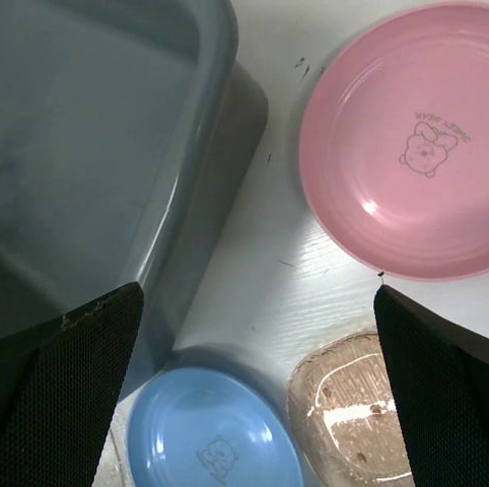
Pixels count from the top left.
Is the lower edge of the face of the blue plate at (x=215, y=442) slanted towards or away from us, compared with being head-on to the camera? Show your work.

Normal (right, down, forward): (-0.44, 0.07, -0.89)
Result: Away from us.

